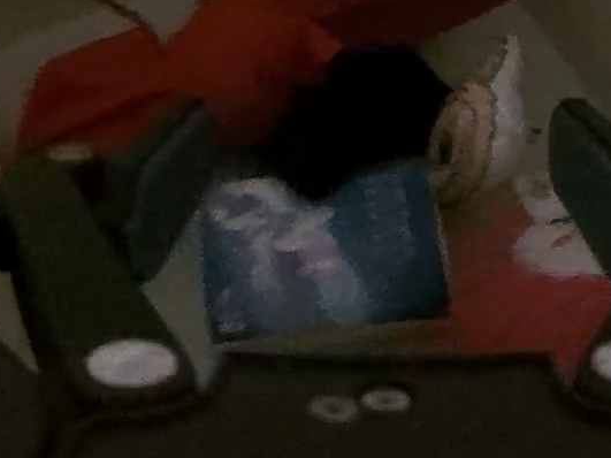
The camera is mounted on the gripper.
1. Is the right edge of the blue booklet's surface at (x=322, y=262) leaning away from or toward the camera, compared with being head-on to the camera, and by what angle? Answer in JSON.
{"direction": "away", "degrees": 3}
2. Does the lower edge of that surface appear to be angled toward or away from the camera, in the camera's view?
toward
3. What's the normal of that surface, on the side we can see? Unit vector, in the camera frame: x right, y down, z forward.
[0.03, -0.25, -0.97]
